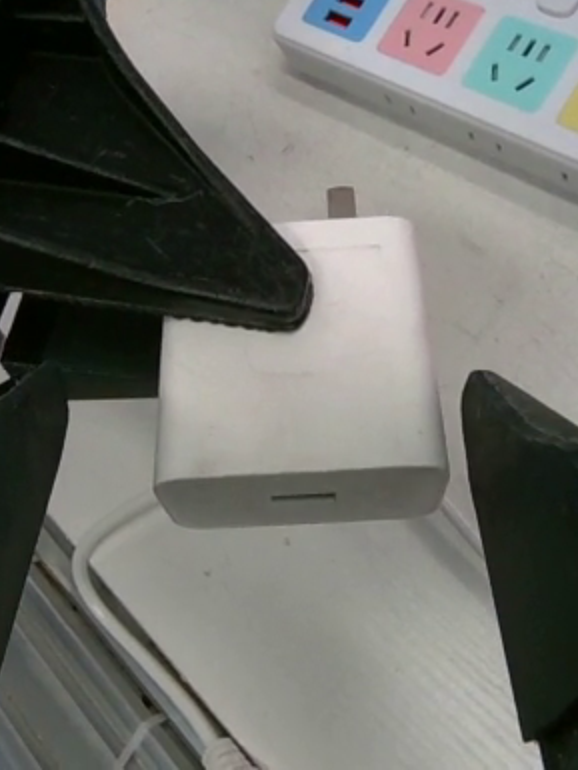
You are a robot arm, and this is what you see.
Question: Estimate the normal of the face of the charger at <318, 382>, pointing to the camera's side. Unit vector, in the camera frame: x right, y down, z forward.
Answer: [-0.11, -0.37, -0.92]

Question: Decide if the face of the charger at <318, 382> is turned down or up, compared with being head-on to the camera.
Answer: Up.

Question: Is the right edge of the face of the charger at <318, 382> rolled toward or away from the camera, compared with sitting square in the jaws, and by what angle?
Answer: Toward by 6°.

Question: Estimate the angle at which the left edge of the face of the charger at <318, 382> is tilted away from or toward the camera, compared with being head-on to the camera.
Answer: Away by 5°.

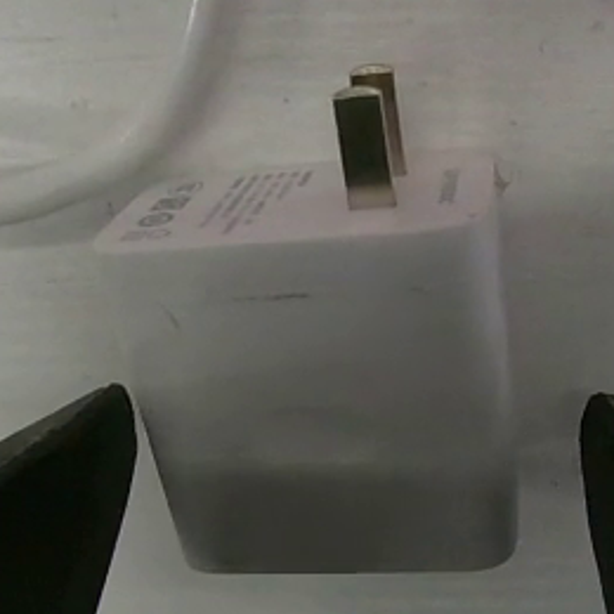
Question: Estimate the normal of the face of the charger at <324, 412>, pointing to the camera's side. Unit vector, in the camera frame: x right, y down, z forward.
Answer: [-0.20, 0.45, -0.87]

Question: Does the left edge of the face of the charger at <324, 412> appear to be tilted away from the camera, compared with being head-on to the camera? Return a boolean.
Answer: True

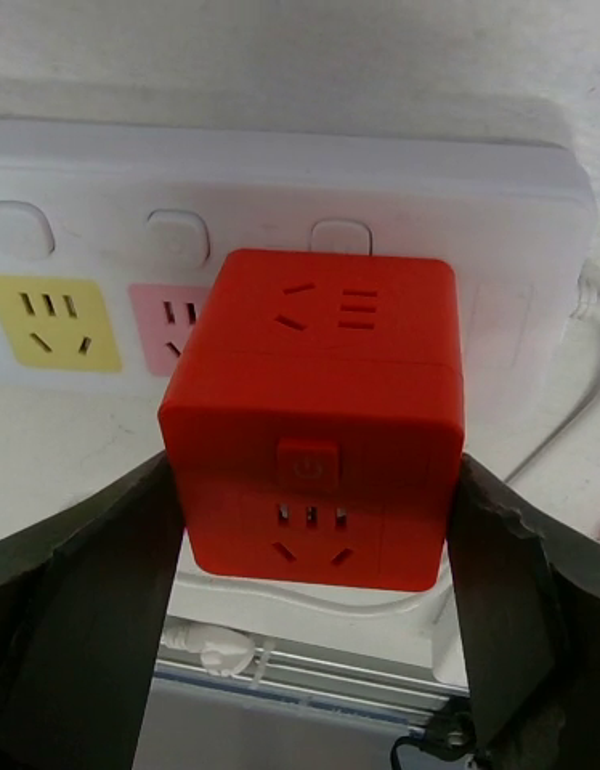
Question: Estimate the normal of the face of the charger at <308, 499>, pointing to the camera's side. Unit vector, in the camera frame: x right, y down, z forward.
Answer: [-0.14, 0.62, -0.77]

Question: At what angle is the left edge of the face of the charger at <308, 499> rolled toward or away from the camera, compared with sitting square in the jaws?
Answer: Away by 5°.

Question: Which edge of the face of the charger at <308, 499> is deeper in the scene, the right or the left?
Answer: Left.

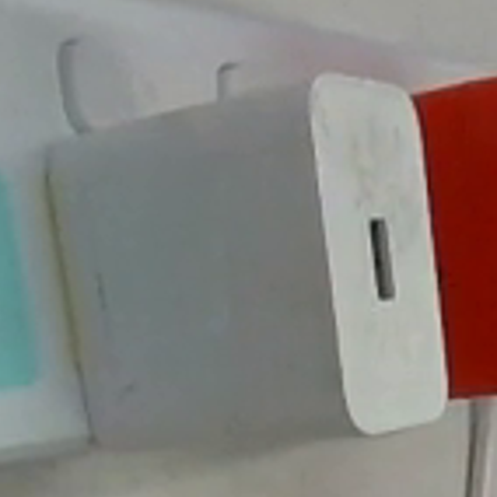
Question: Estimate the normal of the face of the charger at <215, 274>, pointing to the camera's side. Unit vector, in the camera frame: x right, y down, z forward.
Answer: [-0.62, 0.01, -0.78]

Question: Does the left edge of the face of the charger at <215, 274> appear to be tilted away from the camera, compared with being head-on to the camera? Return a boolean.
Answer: True

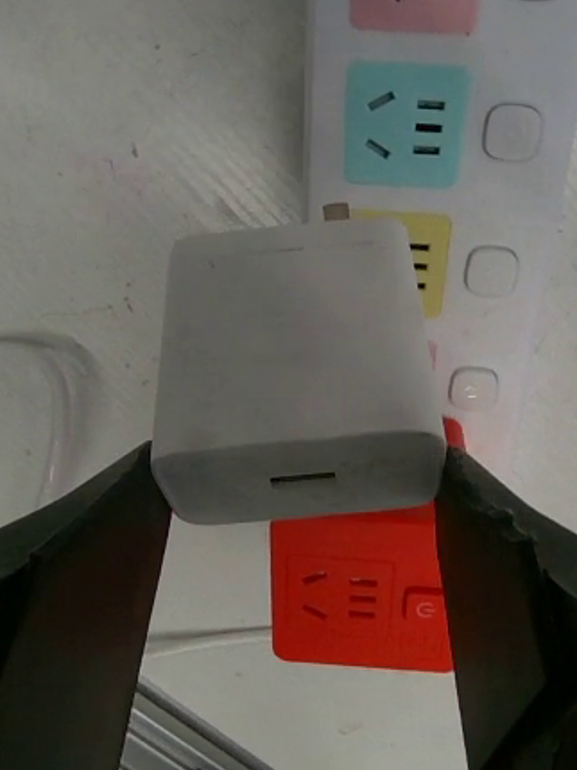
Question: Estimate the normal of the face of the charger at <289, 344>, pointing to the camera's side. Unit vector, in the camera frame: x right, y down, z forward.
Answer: [-0.13, -0.55, -0.82]

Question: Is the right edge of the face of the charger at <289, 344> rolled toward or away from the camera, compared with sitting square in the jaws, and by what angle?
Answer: Toward by 5°.

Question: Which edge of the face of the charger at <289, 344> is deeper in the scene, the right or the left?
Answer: Left.

